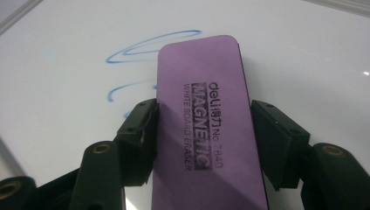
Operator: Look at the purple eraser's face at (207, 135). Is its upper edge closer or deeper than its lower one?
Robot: Deeper.
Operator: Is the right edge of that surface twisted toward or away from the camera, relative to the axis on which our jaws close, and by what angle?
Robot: Toward the camera by 11 degrees.
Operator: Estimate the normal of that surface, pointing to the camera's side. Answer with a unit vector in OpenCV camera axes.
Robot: [-0.17, -0.34, -0.92]
